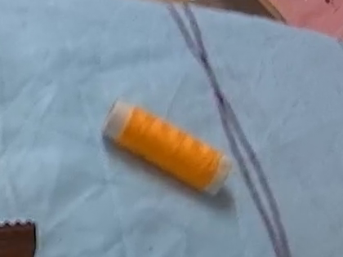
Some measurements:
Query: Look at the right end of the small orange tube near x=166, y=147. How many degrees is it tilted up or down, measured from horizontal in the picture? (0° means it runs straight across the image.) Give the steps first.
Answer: Ends: right x=224, y=181; left x=108, y=114
Result: Down by 30 degrees.
